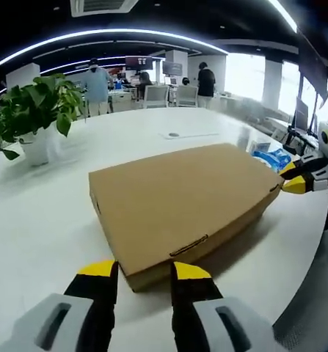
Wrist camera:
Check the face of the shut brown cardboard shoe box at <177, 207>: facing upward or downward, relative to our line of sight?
Upward.
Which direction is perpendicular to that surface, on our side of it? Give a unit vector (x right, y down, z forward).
x=0.05, y=-0.81, z=-0.58
